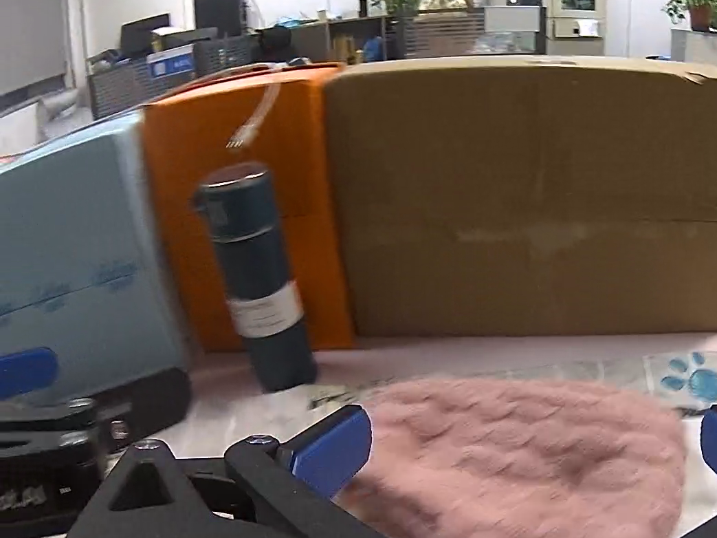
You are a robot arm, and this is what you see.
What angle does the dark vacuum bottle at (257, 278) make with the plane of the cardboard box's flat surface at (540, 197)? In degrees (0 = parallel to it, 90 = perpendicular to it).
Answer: 1°.
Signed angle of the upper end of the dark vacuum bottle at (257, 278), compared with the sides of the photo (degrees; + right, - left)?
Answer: -15
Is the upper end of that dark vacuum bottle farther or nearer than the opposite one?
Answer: Nearer.
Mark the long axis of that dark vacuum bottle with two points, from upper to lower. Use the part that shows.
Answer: (233, 165) and (291, 389)
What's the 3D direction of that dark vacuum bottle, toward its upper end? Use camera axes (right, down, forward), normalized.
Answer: [-0.15, -0.88, -0.45]
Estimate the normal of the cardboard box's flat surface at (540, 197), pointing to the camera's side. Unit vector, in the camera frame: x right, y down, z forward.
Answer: [-0.25, 0.46, -0.85]
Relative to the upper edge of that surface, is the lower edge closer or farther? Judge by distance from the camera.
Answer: Farther.
